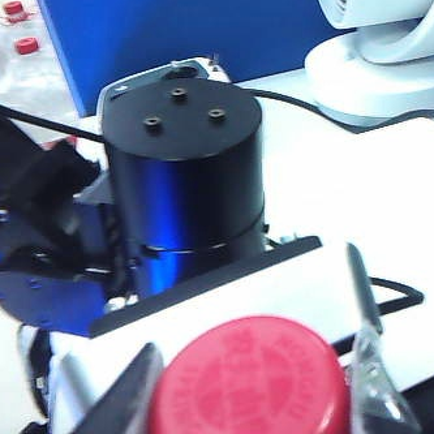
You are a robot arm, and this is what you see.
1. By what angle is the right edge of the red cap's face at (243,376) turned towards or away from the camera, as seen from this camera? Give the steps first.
Normal (right, down, forward): [-0.09, -0.75, -0.65]
Result: 5° towards
